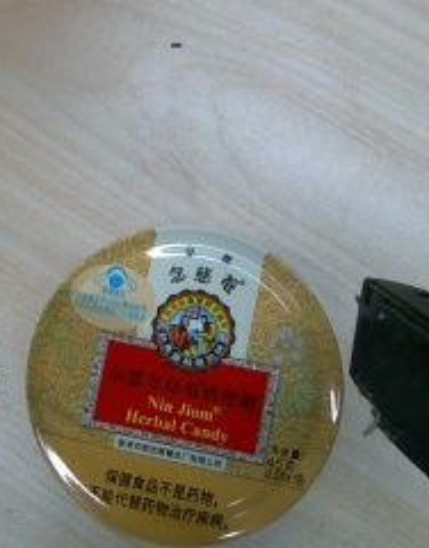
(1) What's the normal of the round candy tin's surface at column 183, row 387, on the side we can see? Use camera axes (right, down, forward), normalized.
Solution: x=0.11, y=-0.09, z=-0.99
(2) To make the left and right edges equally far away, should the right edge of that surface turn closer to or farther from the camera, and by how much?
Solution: turn it 3 degrees closer to the camera
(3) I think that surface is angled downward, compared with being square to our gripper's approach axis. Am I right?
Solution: nope
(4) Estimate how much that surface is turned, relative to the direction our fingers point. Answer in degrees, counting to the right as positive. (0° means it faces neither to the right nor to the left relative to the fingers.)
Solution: -5
